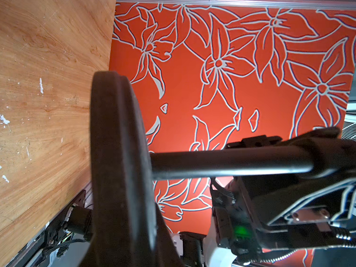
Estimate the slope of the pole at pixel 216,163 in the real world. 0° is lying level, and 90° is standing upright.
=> 77 deg
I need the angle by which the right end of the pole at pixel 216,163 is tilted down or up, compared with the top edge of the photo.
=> up by 1 deg
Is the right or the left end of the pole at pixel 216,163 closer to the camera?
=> the left end
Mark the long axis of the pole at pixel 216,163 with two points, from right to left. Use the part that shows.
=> 313,160 and 150,164
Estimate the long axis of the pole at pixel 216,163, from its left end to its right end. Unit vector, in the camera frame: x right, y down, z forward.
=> (0.96, -0.03, 0.29)
